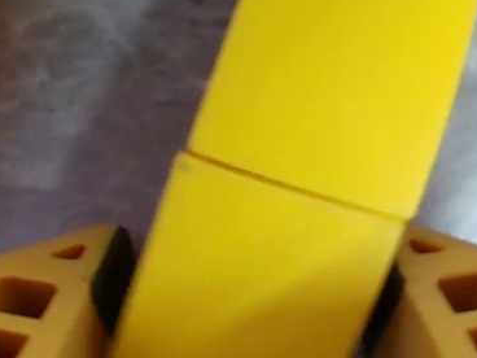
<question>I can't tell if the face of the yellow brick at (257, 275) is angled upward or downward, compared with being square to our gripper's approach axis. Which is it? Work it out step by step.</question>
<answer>Normal (right, down, forward): (-0.03, 0.18, -0.98)
Fingers: (0.01, -0.75, 0.66)
Result: upward</answer>
